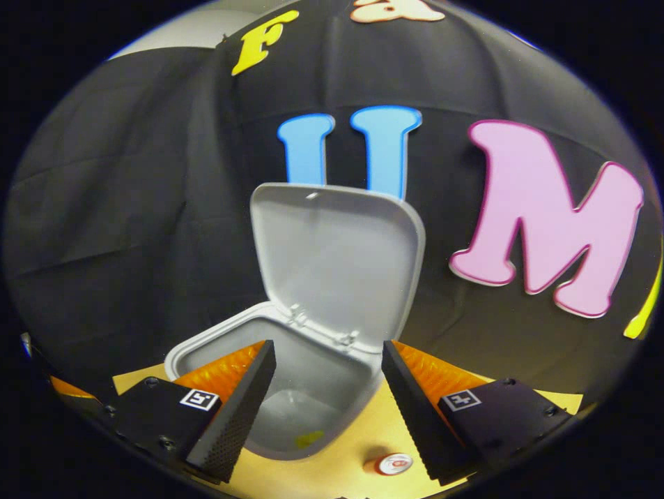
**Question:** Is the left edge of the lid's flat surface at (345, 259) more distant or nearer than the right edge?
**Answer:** More distant

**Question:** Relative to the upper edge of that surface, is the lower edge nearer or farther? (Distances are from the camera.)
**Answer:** Farther

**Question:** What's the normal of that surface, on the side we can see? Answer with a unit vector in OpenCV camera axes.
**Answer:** [-0.55, 0.37, -0.75]

